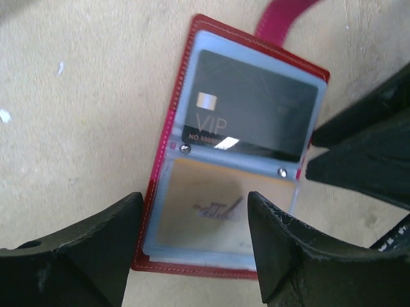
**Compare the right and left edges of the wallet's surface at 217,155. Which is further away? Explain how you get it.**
Normal (right, down, forward): x=0.28, y=0.14, z=-0.95
Result: Right.

